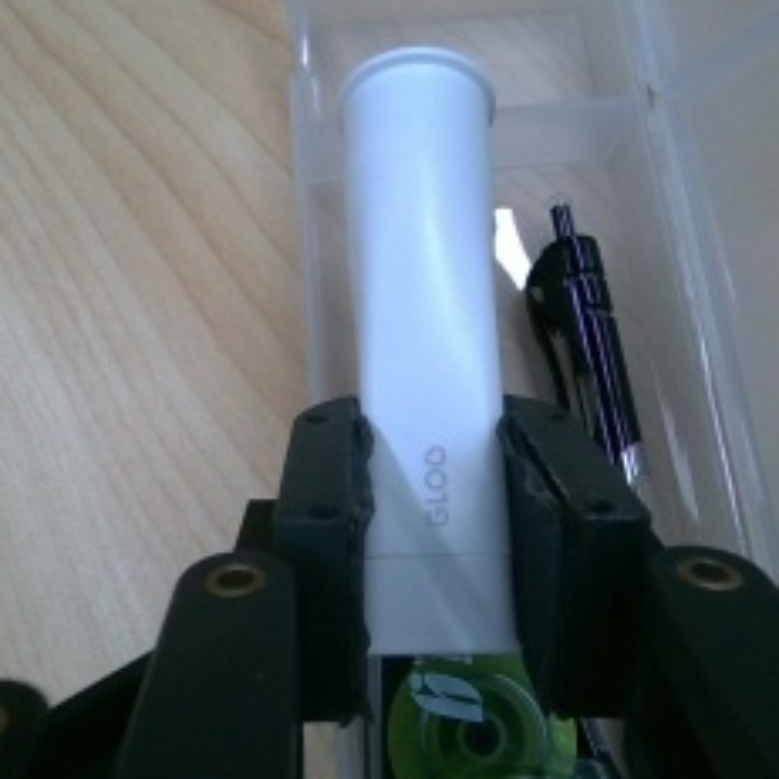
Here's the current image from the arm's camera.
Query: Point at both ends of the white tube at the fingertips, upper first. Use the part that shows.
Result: (x=421, y=47) and (x=438, y=653)
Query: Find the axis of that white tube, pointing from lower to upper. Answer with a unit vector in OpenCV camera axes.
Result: (-0.01, -0.96, 0.28)
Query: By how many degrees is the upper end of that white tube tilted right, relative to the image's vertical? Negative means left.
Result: -2
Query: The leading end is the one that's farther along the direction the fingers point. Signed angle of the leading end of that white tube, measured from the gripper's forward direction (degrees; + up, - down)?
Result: 57
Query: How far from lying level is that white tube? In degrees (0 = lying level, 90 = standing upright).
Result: 0°
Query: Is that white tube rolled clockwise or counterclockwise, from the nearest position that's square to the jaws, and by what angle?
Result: 1° counterclockwise
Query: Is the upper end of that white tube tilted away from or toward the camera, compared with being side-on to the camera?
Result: Away
